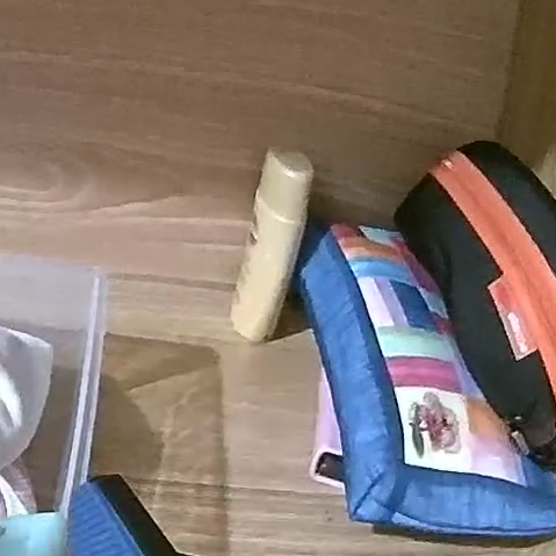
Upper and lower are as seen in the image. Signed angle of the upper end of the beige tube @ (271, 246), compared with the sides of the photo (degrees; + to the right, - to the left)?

12

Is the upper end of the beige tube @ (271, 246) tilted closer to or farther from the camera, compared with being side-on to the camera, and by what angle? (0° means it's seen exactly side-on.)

closer to the camera by 27°

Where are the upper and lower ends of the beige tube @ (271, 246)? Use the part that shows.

(289, 150) and (248, 342)

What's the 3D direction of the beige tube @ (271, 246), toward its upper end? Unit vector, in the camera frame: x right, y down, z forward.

[0.23, -0.85, -0.48]

